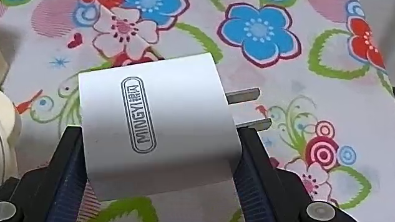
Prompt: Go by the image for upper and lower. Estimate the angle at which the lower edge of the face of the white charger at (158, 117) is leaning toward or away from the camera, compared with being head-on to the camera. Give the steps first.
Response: Normal (right, down, forward): [0.03, -0.48, -0.88]
Result: 27 degrees toward the camera

